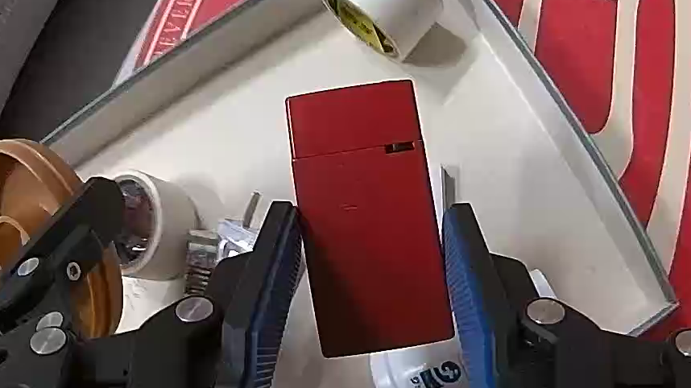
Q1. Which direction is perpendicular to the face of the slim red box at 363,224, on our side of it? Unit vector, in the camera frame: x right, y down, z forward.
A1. (-0.14, 0.04, -0.99)

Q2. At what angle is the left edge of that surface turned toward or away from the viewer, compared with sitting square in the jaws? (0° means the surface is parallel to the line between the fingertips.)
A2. Away by 5 deg.

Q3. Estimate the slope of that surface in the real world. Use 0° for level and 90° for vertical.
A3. 16 deg.

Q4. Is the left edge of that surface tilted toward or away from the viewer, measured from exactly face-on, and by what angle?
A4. Away by 6 deg.

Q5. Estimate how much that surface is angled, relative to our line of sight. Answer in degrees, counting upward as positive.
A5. -6

